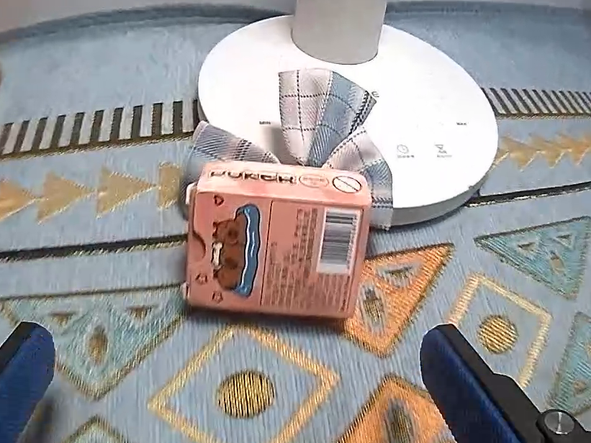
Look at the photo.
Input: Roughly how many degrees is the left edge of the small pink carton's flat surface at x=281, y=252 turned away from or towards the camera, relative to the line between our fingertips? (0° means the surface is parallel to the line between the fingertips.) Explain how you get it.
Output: Normal (right, down, forward): x=0.07, y=0.25, z=-0.97
Line between the fingertips: x=0.99, y=0.00, z=0.15
Result: 4° away from the camera
